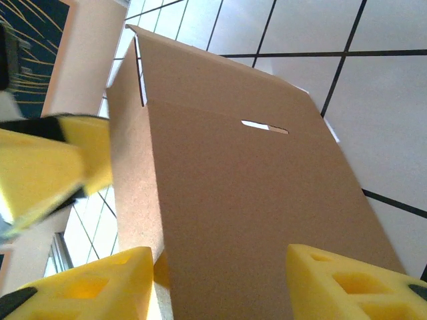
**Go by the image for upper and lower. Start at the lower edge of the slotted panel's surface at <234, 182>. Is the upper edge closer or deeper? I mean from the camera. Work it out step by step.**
Normal (right, down, forward): x=0.49, y=-0.56, z=-0.66
Result: Deeper

